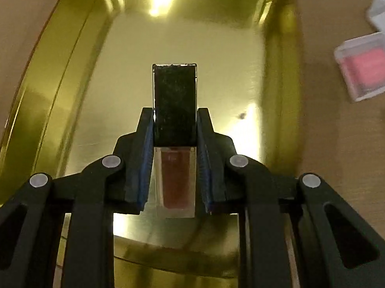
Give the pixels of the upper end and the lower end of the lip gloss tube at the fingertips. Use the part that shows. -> 172,64 and 177,217
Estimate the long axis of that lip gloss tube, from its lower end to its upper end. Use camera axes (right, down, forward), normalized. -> (-0.02, -0.96, -0.29)
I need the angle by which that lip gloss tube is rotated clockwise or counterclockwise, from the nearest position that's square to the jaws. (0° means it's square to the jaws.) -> 2° counterclockwise
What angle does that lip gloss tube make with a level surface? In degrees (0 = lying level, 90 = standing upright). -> 22°
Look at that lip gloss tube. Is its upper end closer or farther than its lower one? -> Closer
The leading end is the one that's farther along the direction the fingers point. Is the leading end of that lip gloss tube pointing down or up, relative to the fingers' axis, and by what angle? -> 70° up
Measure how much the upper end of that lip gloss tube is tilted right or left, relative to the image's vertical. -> 2° left
